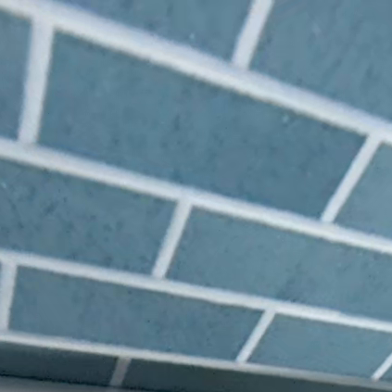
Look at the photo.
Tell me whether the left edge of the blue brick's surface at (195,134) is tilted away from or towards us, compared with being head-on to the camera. Towards us
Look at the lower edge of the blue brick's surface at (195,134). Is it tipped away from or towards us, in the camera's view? Away from us
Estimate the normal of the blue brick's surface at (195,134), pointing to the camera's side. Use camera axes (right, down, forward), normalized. (0.18, 0.61, -0.77)
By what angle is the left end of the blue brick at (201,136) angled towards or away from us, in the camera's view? Towards us by 23 degrees
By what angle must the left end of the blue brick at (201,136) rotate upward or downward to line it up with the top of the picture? Turn it downward by 18 degrees
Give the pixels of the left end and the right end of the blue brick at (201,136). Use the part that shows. (43,86) and (350,183)
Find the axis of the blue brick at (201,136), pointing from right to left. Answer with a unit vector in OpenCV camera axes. (-0.91, -0.20, -0.38)
